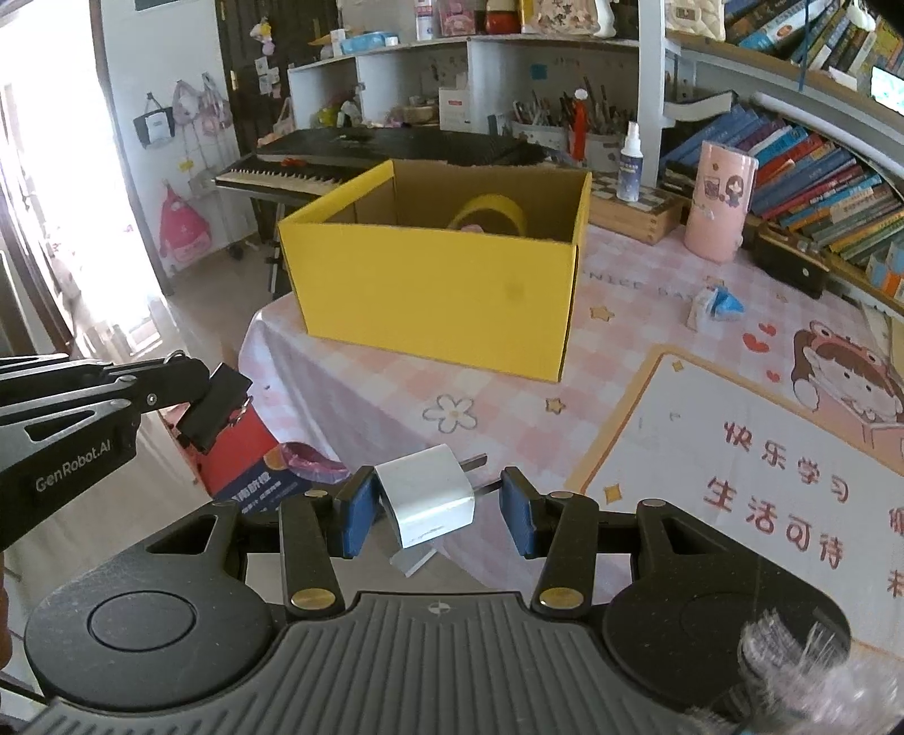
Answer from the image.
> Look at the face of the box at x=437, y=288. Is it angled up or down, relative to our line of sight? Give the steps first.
Normal (right, down, forward): x=-0.32, y=0.64, z=-0.70
Result: Down.
